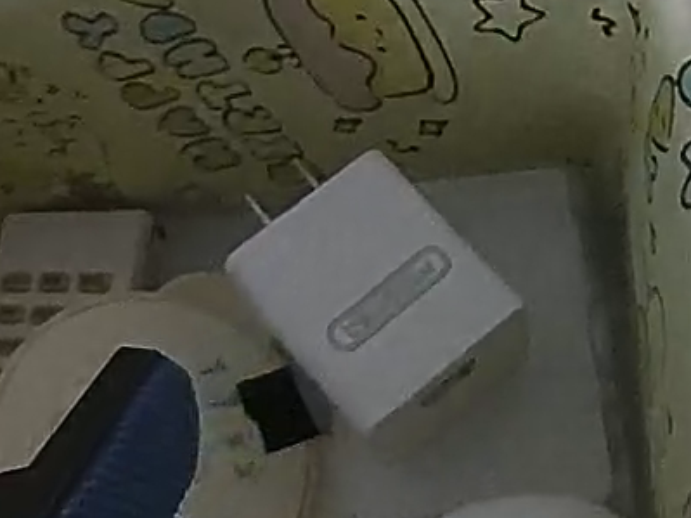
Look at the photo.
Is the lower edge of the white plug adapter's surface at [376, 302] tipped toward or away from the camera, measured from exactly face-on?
toward
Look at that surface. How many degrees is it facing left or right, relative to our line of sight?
10° left
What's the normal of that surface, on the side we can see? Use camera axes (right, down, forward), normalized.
[-0.18, -0.41, -0.89]
